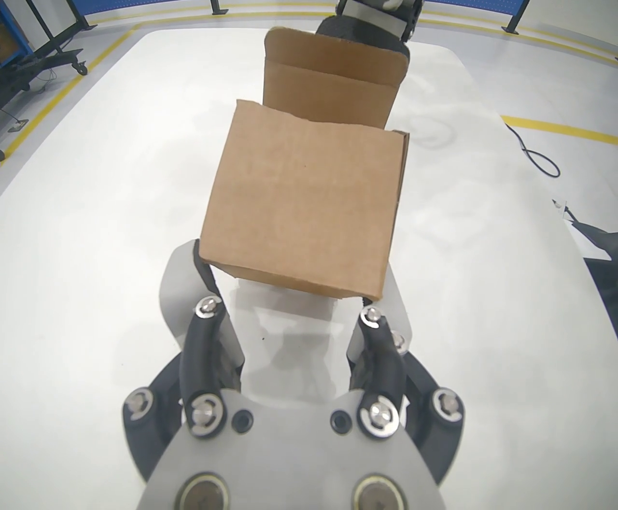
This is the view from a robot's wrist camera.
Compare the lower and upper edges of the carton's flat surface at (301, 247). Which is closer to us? lower
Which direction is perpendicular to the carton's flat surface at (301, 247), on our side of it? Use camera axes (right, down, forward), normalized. (0.07, -0.26, -0.96)
